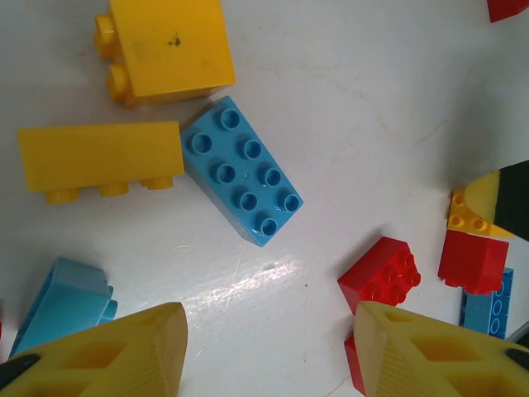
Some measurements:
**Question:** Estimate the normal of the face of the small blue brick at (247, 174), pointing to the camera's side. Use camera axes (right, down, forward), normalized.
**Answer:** [0.48, 0.12, -0.87]

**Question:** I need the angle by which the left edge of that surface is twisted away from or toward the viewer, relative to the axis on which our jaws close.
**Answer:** toward the viewer by 29 degrees

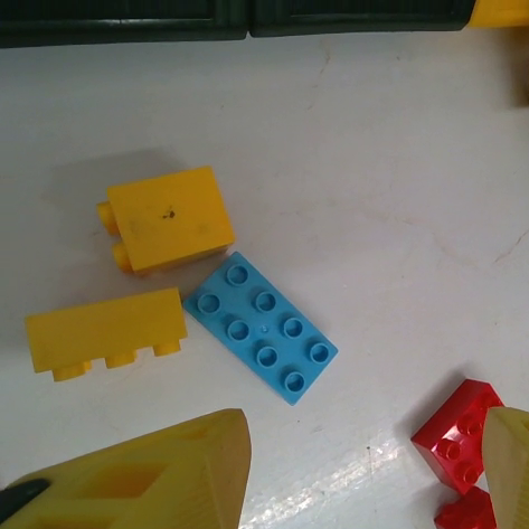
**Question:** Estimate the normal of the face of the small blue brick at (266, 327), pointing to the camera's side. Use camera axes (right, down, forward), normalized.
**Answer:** [0.22, -0.11, -0.97]

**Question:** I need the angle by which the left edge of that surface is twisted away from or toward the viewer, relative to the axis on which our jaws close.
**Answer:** toward the viewer by 25 degrees

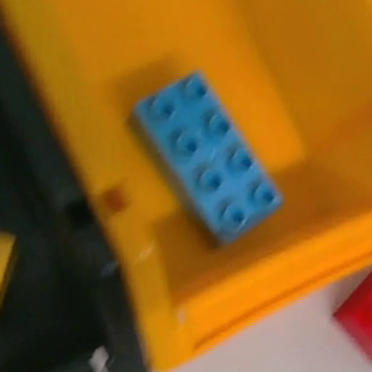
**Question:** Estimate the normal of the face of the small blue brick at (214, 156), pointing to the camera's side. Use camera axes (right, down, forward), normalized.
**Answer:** [0.19, -0.24, -0.95]

